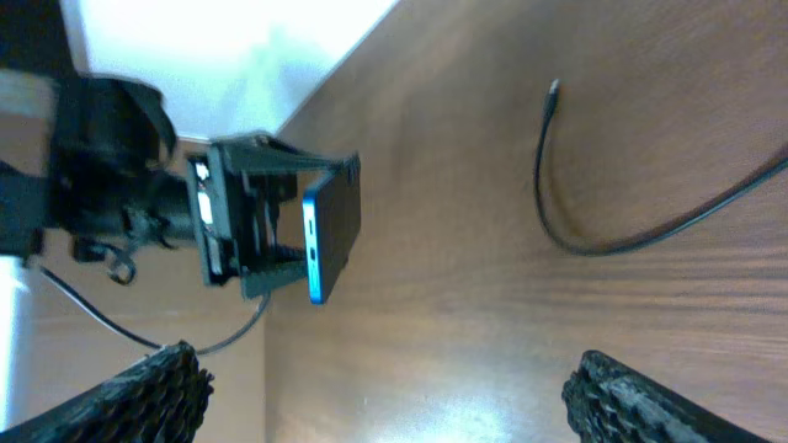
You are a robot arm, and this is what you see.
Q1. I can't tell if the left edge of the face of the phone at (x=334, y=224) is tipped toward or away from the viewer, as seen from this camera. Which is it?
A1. toward

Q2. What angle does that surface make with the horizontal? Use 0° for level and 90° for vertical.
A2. 44 degrees

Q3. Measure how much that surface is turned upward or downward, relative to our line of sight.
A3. 0 degrees

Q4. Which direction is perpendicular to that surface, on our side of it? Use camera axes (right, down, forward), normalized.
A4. (0.99, 0.00, -0.17)

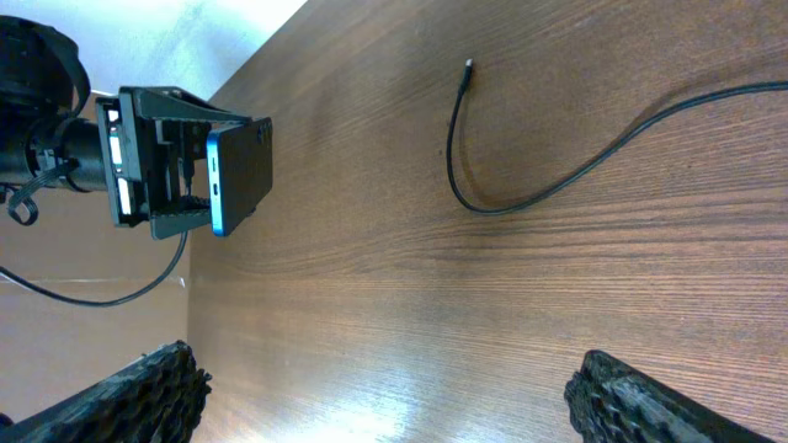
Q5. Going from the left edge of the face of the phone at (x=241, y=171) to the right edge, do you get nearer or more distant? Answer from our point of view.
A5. more distant

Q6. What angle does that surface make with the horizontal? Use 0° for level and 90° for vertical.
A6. 46 degrees

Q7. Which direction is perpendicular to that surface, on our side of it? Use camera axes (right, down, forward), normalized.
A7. (1.00, 0.02, -0.05)

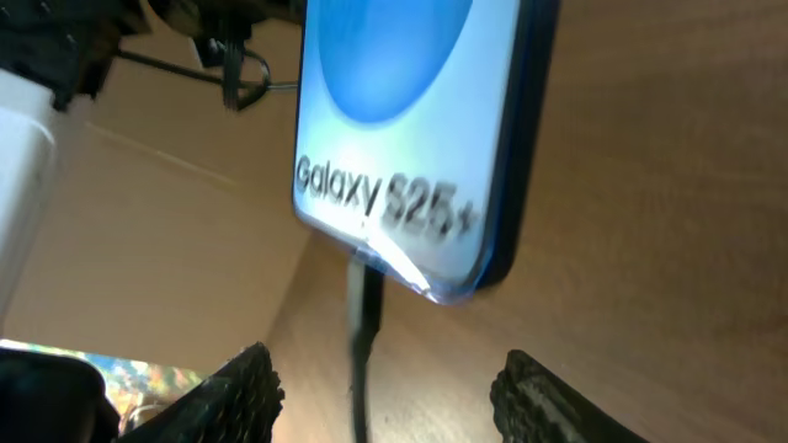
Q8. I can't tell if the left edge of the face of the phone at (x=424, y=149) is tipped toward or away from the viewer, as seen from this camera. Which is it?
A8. away

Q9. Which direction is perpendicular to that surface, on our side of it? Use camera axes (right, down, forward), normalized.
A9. (-0.74, -0.02, -0.68)

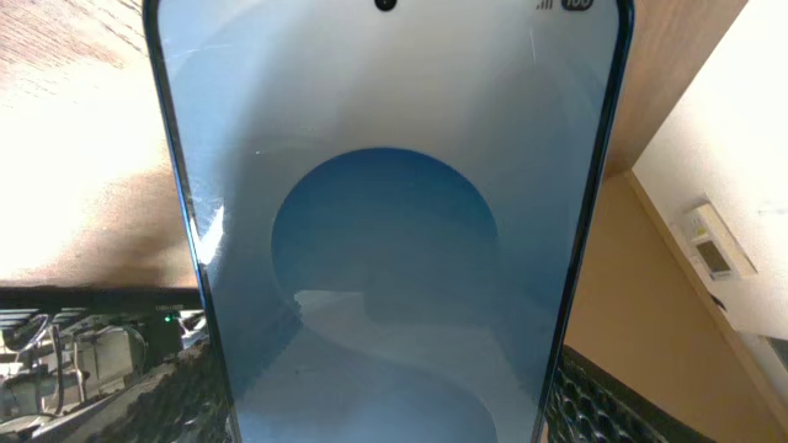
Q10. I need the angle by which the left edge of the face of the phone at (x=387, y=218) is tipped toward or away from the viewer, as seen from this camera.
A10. 0 degrees

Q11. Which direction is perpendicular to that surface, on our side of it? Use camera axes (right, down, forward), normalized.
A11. (0.01, 0.35, -0.94)

